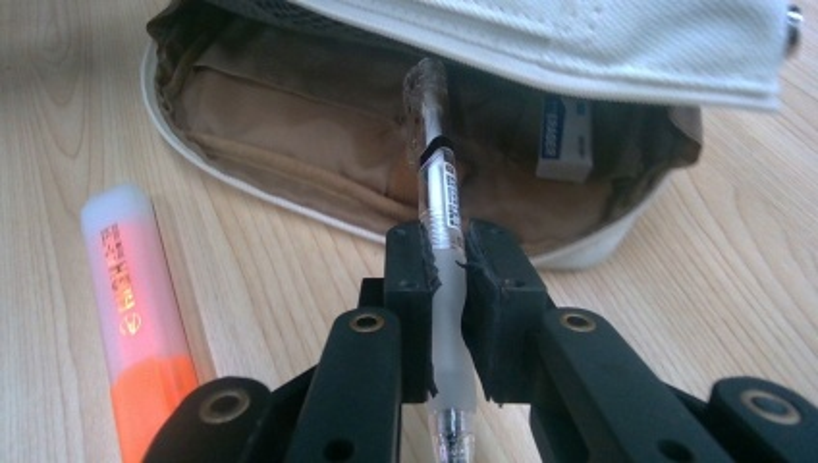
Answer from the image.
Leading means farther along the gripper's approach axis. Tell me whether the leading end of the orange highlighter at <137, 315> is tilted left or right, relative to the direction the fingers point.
left

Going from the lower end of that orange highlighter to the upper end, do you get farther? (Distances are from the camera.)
yep

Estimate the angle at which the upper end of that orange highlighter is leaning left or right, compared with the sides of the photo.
left by 12 degrees

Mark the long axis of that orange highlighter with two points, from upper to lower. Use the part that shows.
<110, 185> and <166, 449>

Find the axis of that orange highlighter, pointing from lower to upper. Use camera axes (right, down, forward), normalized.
[-0.47, -0.76, 0.45]

